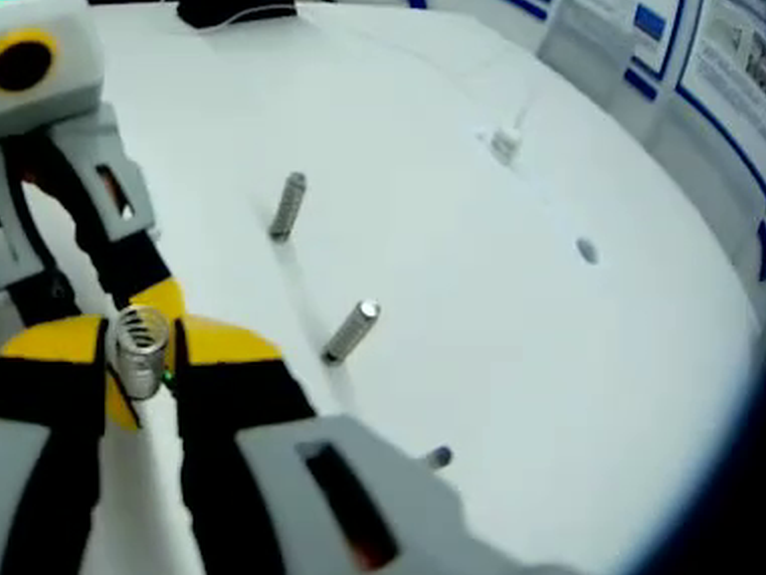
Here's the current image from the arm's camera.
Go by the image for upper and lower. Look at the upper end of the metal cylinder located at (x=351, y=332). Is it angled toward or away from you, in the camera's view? toward
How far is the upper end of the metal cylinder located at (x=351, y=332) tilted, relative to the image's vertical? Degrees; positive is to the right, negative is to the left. 39
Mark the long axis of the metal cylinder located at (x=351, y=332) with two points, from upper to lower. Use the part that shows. (x=375, y=301) and (x=326, y=362)
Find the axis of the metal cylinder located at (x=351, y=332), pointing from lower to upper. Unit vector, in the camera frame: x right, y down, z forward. x=0.41, y=-0.58, z=-0.71
